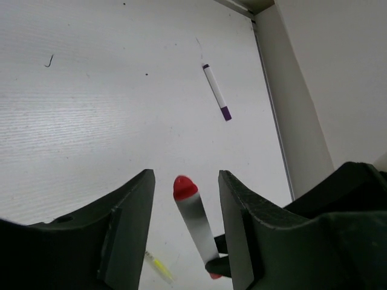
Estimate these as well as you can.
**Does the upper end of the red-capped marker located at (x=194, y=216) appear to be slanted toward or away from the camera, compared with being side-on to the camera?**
Toward the camera.

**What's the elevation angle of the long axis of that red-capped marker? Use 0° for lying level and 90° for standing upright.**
25°.

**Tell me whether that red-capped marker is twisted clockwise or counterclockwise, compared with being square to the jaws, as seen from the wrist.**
Counterclockwise.

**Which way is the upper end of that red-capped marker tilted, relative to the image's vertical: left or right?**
Left.

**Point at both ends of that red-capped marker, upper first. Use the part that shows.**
(x=177, y=176) and (x=212, y=260)

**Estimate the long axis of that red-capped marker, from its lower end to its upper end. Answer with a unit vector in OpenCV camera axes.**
x=-0.22, y=-0.73, z=-0.64

